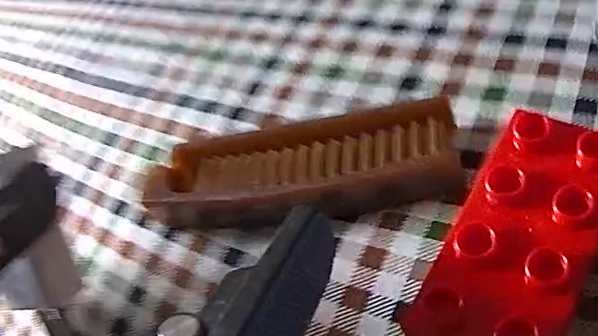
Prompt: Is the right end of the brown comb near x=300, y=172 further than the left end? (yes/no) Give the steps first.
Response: Ends: right x=460, y=140; left x=141, y=199
Axis, left to right (right, down, forward): (0.91, -0.18, -0.38)
Result: No.

